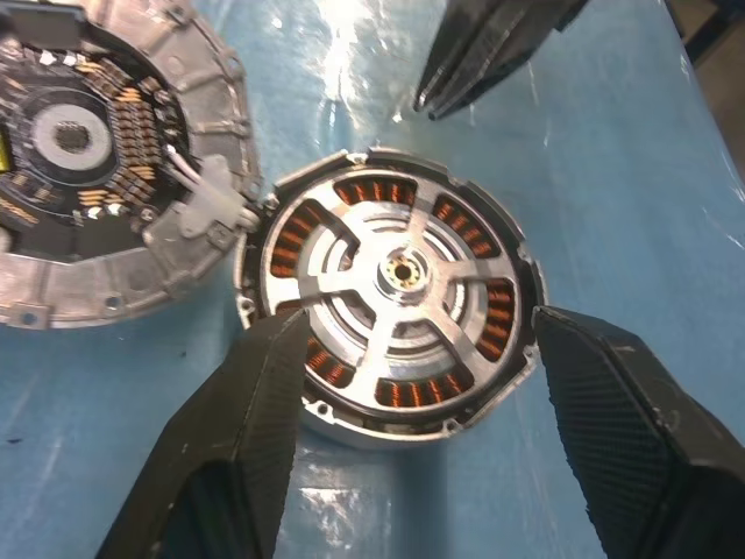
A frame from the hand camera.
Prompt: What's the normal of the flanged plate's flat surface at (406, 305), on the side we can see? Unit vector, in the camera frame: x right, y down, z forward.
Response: x=0.23, y=-0.42, z=-0.88

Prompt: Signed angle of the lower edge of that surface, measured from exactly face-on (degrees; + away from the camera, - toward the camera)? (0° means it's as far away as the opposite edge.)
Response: -23

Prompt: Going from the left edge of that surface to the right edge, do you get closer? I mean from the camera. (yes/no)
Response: no

